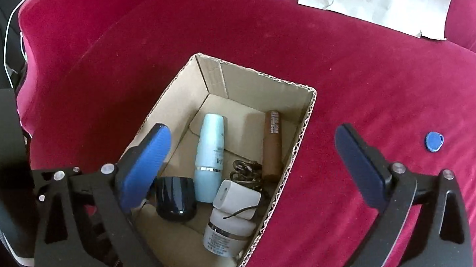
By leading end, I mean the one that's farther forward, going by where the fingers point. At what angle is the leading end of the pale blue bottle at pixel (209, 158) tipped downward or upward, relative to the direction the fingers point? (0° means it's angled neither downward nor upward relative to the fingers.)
41° upward.
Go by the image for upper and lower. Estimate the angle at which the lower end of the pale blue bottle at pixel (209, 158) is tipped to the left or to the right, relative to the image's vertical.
6° to the left.
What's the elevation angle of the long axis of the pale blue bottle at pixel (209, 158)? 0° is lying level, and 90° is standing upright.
6°.
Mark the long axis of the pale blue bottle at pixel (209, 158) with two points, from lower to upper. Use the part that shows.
(205, 202) and (214, 114)
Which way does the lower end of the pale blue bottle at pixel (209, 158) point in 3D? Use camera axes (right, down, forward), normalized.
x=-0.08, y=0.96, z=-0.27
